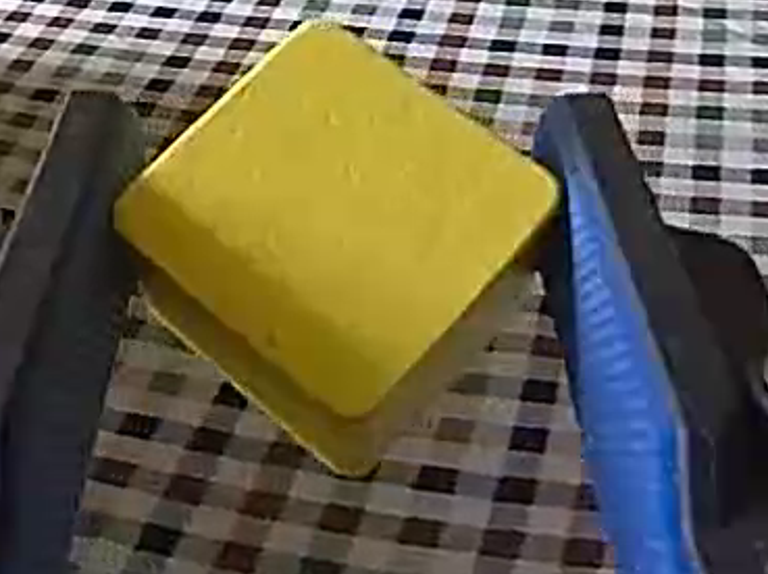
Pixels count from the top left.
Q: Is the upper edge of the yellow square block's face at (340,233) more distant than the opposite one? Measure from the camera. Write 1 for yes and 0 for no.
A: 1
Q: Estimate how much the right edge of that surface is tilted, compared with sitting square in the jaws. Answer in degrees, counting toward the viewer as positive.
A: 3
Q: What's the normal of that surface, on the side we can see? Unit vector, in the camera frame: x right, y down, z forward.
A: x=0.00, y=-0.30, z=-0.95
